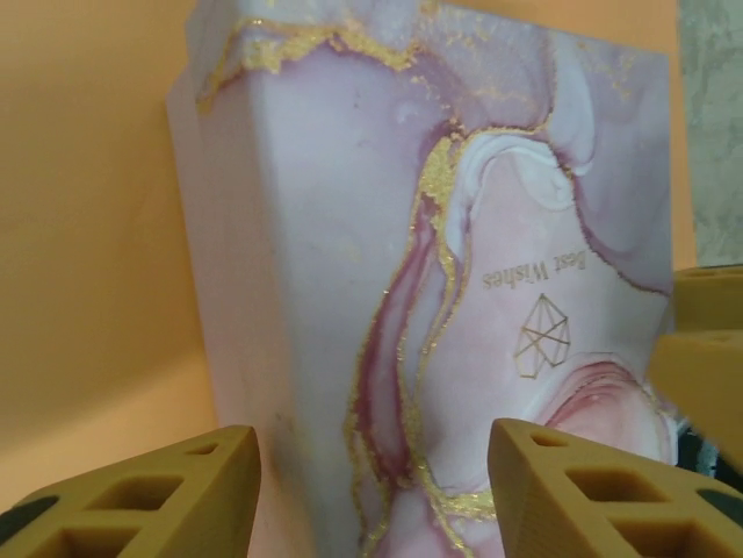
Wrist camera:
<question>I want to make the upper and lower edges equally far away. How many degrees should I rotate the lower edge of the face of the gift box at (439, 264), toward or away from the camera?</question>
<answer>turn it toward the camera by 2 degrees</answer>
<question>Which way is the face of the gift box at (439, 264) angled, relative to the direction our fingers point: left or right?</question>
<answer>right</answer>
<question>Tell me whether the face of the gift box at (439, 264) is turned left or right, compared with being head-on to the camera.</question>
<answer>right</answer>
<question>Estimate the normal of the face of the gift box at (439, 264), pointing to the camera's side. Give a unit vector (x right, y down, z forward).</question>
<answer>x=0.57, y=0.06, z=-0.82</answer>
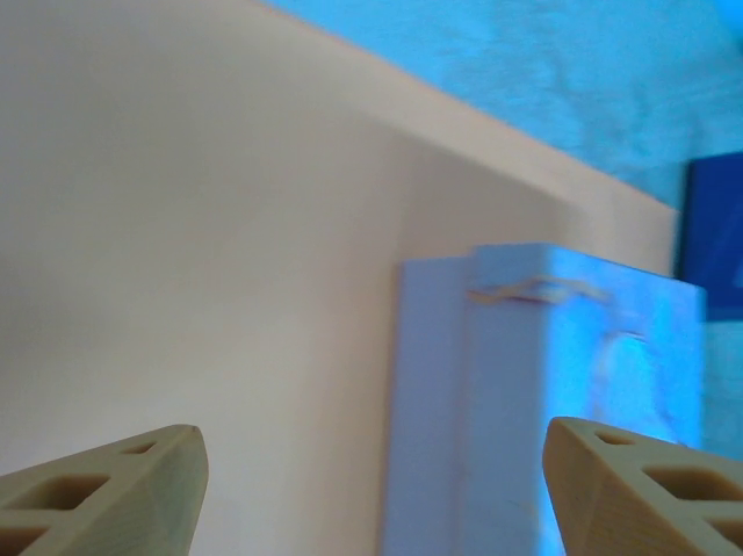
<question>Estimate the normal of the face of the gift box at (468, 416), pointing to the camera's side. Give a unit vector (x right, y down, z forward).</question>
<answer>x=-0.80, y=-0.04, z=-0.60</answer>
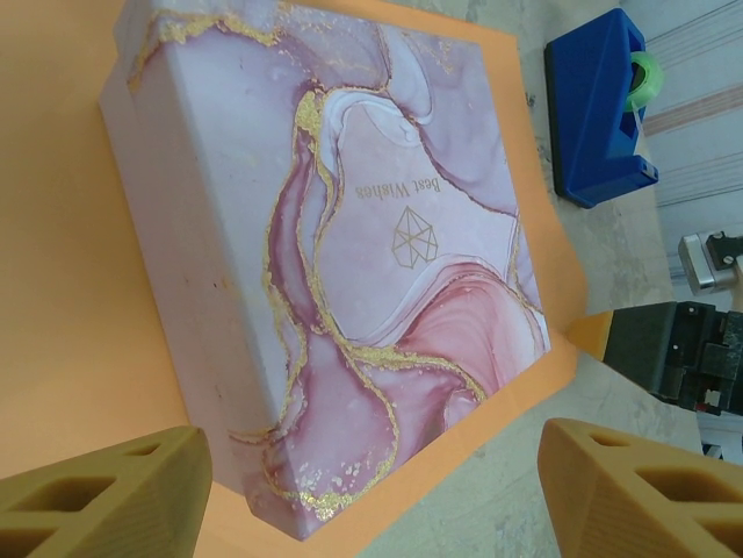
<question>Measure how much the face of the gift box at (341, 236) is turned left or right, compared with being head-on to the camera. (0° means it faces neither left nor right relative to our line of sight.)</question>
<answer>right by 39 degrees</answer>
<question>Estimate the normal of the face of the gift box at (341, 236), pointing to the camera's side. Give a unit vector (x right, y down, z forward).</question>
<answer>x=0.67, y=-0.12, z=-0.73</answer>
